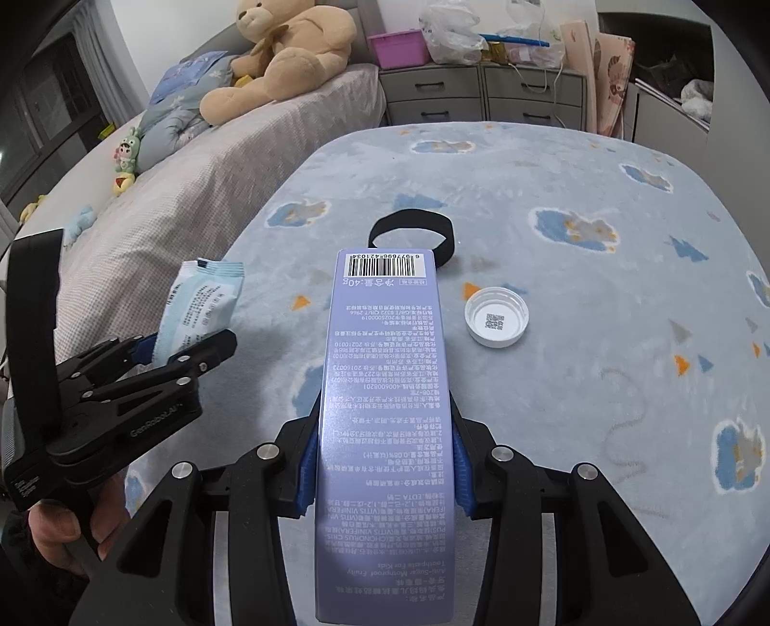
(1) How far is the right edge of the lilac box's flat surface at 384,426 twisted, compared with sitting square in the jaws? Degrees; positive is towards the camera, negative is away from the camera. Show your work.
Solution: Normal (right, down, forward): (-0.01, -0.53, -0.85)
Line between the fingertips: (1.00, 0.00, 0.00)
Result: 1
